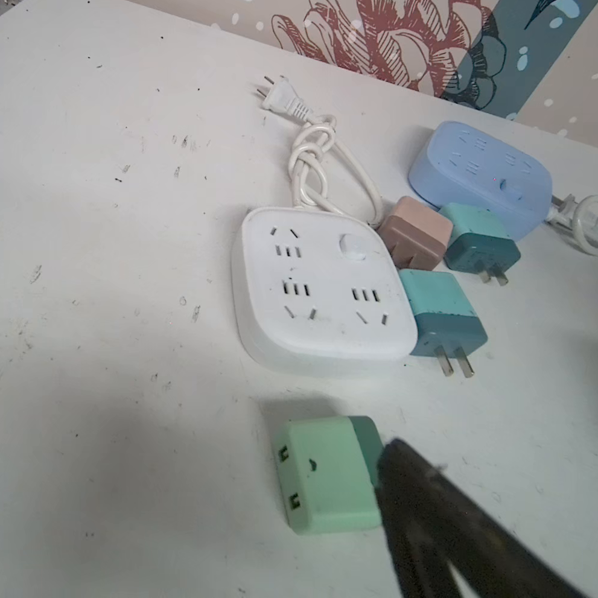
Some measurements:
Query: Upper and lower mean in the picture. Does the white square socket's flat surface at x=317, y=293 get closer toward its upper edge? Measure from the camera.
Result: no
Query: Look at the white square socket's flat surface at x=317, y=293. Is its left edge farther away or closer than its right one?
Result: closer
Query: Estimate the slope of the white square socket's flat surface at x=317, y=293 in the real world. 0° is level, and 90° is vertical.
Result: 1 deg
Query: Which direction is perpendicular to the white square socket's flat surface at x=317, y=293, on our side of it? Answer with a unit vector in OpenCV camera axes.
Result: (0.37, -0.52, -0.77)
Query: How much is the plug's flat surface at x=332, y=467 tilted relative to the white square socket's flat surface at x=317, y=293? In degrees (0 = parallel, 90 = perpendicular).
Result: 4 deg
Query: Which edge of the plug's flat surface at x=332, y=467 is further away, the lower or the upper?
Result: the upper edge
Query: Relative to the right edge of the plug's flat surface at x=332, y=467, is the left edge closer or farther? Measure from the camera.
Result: closer
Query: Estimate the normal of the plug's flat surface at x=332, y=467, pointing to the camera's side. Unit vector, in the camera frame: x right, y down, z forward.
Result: (0.31, -0.53, -0.79)
